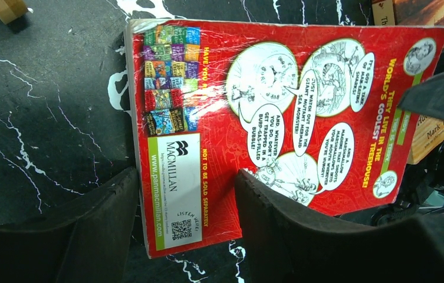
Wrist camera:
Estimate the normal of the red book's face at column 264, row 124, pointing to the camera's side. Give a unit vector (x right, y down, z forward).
x=0.39, y=0.28, z=-0.88
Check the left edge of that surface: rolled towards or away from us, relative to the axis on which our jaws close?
Towards us
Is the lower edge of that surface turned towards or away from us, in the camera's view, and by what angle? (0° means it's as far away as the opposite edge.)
15° away from us
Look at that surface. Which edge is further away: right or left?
The right edge
